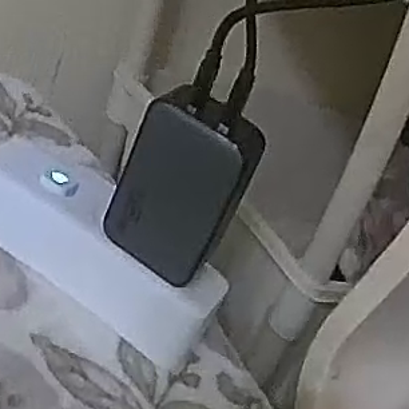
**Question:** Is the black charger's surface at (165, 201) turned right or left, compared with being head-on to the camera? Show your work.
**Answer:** Normal (right, down, forward): (-0.26, 0.33, -0.91)
Result: Left

